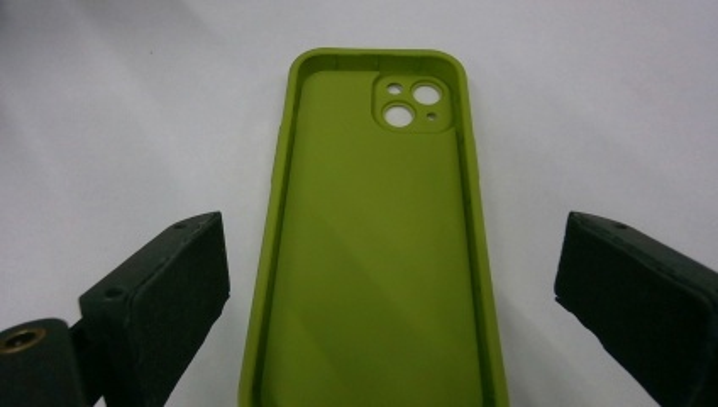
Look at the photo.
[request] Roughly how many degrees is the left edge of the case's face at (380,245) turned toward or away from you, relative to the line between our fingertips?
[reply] away by 1 degree
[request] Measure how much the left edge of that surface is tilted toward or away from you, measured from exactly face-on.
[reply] toward by 3 degrees
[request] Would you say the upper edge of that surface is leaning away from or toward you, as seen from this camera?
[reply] away
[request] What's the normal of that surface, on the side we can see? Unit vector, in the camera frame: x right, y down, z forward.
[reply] [-0.01, -0.45, -0.90]
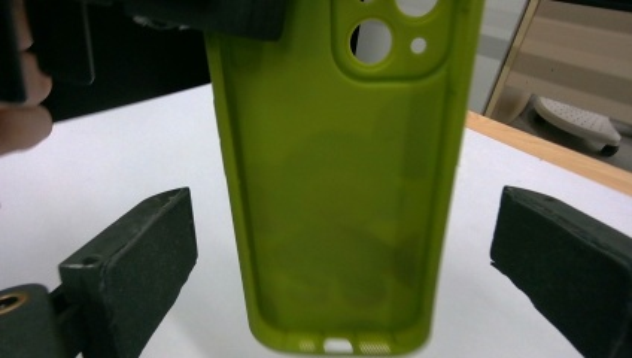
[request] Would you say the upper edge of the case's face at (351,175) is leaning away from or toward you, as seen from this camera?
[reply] toward
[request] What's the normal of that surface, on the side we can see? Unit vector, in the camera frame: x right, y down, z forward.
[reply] [-0.06, 0.39, -0.92]
